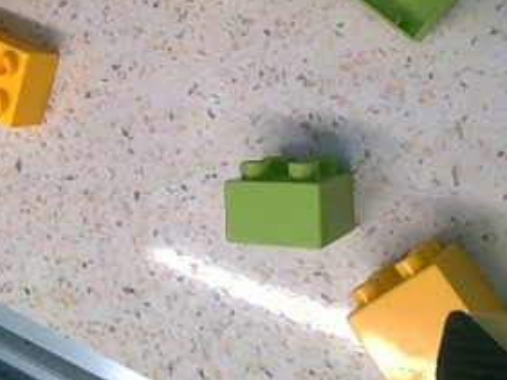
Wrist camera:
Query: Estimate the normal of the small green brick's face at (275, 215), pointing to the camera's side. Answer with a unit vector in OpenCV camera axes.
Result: (-0.43, 0.14, -0.89)
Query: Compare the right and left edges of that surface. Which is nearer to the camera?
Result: Right
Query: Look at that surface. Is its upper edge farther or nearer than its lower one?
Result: Nearer
